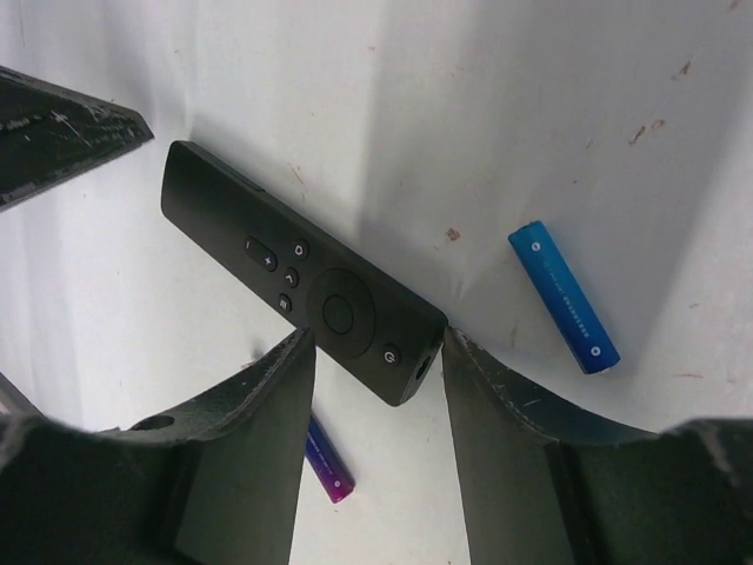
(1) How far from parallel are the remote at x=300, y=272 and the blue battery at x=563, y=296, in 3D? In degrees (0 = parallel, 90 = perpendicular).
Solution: 31 deg
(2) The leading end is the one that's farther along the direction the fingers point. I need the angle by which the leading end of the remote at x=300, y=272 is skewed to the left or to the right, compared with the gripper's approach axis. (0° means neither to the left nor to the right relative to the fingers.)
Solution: to the left by 47 deg
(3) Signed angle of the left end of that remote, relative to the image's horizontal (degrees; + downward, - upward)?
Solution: -39
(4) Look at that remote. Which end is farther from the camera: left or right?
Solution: the left end
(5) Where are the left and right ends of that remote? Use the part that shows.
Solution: x=159, y=158 and x=428, y=375
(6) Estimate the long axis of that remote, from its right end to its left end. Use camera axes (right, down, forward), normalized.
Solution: [-0.73, -0.54, 0.42]
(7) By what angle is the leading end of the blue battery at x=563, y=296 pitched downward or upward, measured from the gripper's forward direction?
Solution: upward by 30 deg
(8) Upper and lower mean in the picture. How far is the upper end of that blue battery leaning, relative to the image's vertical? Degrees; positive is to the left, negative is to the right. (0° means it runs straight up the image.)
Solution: 29
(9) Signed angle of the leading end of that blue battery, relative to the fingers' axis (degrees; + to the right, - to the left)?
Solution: -29
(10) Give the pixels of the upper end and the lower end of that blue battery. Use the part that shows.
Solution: x=524, y=226 and x=603, y=370
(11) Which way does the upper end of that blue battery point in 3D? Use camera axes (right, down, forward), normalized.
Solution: [-0.44, -0.89, 0.15]
